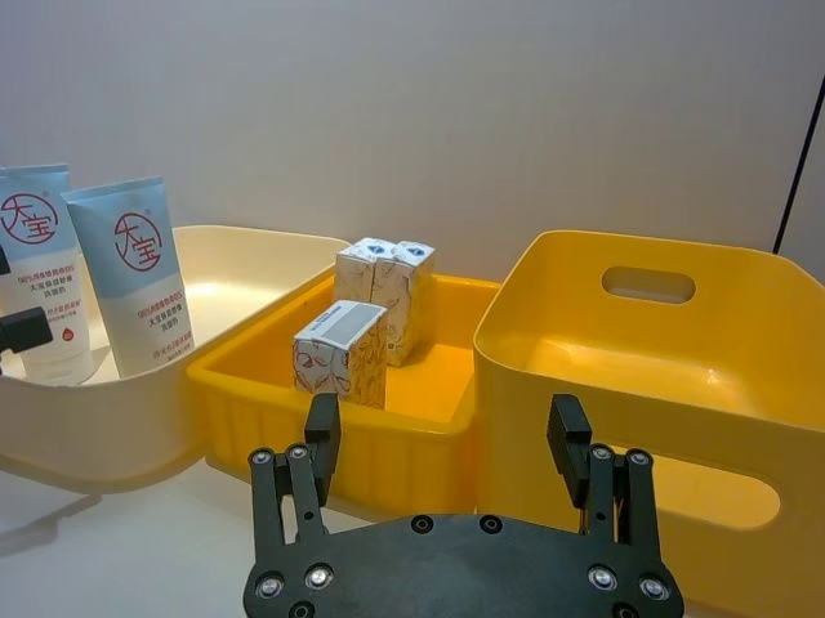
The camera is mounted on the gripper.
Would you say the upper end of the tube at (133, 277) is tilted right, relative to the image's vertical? no
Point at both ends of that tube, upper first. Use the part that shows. (108, 182) and (158, 367)
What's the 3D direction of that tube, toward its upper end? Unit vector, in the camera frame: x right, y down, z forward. (-0.13, -0.96, -0.26)
